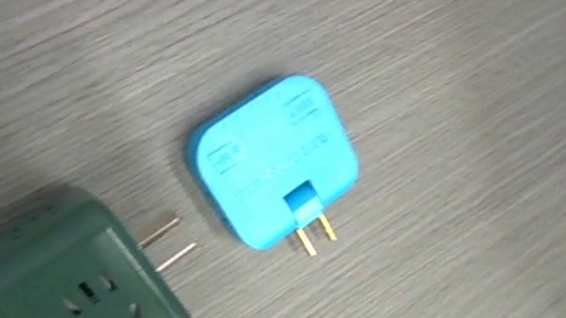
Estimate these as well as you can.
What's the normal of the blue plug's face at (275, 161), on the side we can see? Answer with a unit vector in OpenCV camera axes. [0.40, 0.04, -0.91]
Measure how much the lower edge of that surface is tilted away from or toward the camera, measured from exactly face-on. 3 degrees away from the camera
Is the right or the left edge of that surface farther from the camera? the right edge
